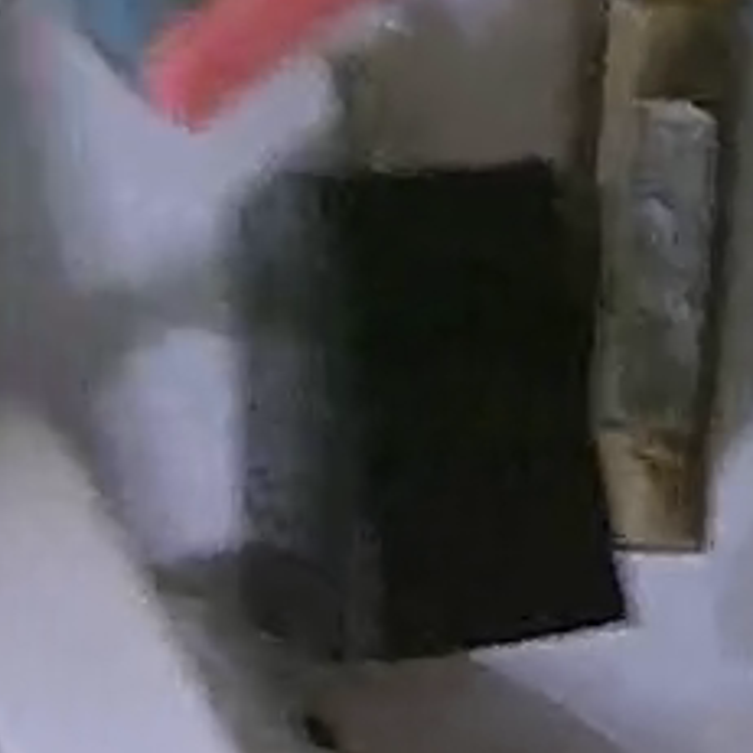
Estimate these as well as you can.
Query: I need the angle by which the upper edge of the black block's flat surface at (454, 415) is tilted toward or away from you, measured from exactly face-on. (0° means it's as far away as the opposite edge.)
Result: Away from me by 2°.
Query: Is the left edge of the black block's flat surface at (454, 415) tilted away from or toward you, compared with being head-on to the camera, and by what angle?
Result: Toward me by 20°.
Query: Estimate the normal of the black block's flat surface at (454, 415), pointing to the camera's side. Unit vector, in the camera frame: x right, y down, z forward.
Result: x=0.31, y=-0.05, z=-0.95
